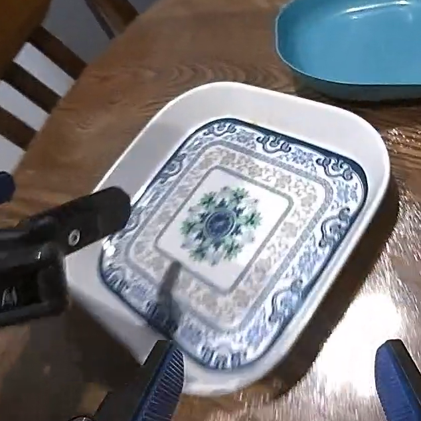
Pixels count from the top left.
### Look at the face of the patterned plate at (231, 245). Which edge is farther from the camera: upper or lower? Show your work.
Normal (right, down, forward): [-0.42, -0.51, -0.75]
Result: the upper edge

